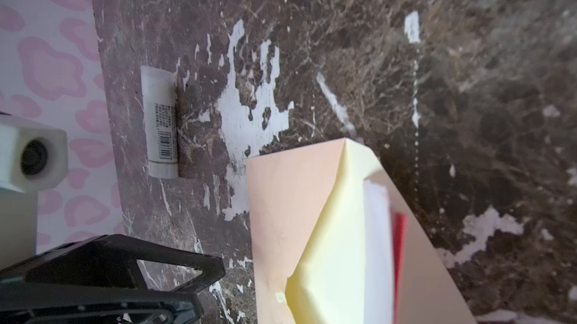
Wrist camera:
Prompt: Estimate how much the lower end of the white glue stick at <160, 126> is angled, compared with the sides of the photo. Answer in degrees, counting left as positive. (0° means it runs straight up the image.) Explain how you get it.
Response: Ends: lower <164, 178>; upper <156, 68>
Result: -4

